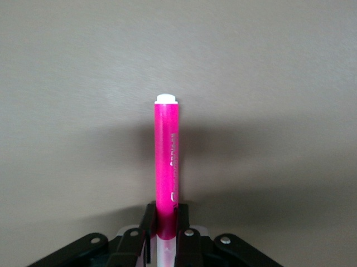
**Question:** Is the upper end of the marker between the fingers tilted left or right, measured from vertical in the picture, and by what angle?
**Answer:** left by 1°

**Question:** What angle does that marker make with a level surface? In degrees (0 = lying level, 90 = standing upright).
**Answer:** 1°

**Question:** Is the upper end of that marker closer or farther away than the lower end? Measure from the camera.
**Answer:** closer

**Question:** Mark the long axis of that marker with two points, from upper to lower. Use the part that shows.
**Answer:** x=165, y=94 and x=168, y=266

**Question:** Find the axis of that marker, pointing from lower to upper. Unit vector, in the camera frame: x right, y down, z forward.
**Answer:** [0.00, -0.99, -0.17]

